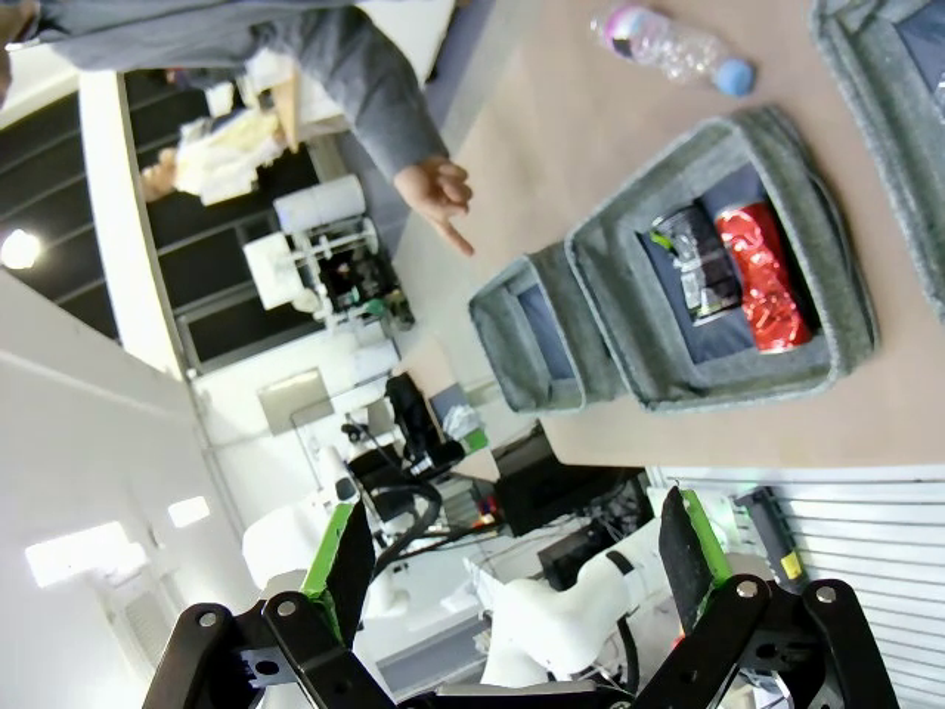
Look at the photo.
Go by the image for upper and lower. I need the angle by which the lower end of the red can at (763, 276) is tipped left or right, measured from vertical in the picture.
17° right.

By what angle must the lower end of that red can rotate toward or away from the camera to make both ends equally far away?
Turn it 5° toward the camera.

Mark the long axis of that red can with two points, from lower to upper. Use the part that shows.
(783, 350) and (739, 203)

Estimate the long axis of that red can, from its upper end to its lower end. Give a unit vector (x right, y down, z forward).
[0.33, 0.94, 0.06]

